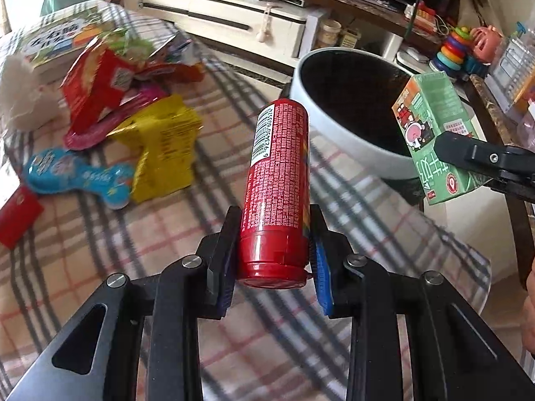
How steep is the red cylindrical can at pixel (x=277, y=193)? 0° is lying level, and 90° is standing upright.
4°.

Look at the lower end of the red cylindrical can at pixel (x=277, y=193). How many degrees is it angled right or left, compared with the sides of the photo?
4° left.

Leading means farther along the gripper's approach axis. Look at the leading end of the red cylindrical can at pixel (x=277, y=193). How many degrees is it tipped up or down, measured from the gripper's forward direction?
37° up.

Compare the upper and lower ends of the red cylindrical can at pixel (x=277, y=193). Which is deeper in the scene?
The upper end.

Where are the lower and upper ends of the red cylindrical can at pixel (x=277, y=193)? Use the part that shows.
(x=271, y=288) and (x=283, y=98)

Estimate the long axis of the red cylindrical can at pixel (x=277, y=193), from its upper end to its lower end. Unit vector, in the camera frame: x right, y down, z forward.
[-0.08, 0.89, -0.44]

